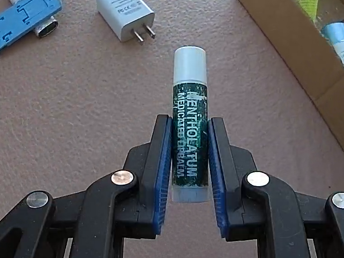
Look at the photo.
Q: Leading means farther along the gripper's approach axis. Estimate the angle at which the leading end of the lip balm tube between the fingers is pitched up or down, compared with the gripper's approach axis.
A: 46° up
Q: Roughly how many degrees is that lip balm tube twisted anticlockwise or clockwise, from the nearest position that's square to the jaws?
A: 1° anticlockwise
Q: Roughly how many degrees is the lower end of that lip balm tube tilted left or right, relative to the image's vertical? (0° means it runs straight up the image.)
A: 1° right
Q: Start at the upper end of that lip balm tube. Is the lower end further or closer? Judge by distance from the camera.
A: closer
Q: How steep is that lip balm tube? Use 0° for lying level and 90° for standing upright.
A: 6°
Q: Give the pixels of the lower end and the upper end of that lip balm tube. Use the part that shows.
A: [191, 202] and [189, 46]
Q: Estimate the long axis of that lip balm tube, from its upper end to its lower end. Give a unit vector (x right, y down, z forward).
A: x=-0.01, y=0.97, z=-0.22
